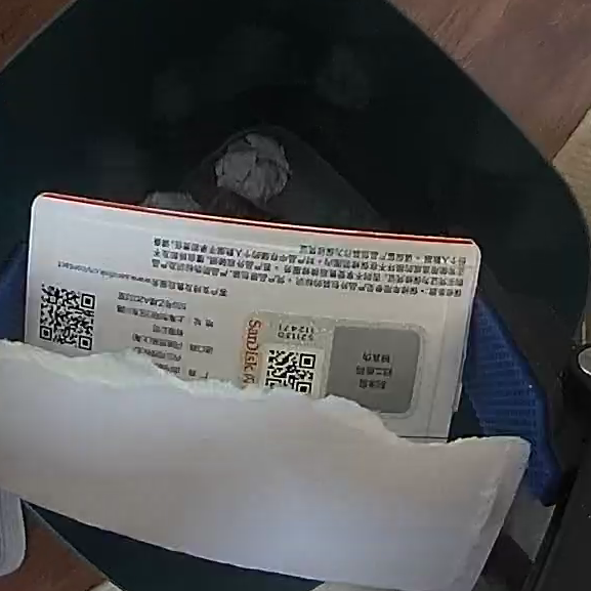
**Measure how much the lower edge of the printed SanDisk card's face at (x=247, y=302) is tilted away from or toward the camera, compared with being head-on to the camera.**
10° away.

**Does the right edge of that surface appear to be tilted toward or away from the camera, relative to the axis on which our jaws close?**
Toward.

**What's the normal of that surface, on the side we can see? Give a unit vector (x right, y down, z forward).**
(-0.06, 0.17, -0.98)

